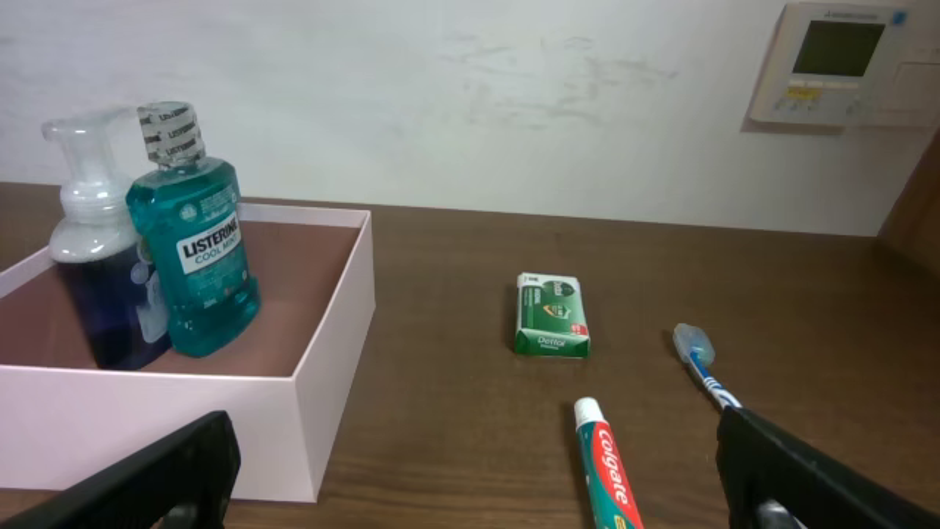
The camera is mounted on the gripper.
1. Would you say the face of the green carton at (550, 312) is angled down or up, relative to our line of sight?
up
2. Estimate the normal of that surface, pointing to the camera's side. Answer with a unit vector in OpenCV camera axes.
[0.04, -0.85, -0.53]
